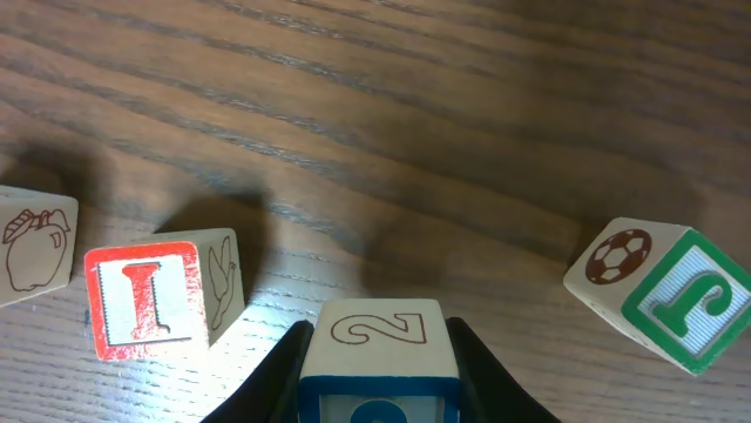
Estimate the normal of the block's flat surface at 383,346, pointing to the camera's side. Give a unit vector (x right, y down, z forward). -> x=-0.01, y=-0.96, z=-0.26
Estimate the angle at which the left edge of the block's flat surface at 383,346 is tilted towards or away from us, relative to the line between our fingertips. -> 1° away from us
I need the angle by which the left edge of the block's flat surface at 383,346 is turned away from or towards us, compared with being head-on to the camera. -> 0°
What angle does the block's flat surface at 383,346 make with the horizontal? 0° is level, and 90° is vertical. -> 79°
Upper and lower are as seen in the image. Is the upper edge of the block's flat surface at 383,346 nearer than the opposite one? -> no
